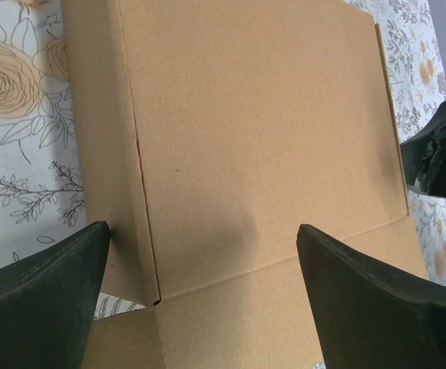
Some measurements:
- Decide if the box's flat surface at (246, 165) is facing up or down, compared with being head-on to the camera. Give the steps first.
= Normal (right, down, forward): (0.63, -0.17, -0.76)
Result: Up
